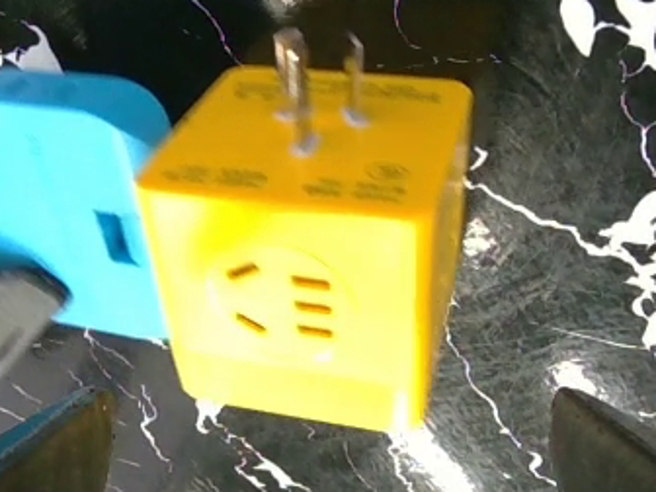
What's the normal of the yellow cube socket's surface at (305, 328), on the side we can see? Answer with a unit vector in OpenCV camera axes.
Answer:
[-0.26, 0.57, -0.78]
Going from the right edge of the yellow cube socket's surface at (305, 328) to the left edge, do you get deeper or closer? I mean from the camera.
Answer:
deeper
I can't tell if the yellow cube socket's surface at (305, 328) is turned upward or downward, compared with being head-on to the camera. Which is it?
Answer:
down
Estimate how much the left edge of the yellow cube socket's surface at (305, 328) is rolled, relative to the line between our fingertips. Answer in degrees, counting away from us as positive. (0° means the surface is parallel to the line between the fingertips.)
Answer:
15
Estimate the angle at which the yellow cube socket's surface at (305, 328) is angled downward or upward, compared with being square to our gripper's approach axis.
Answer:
9° up
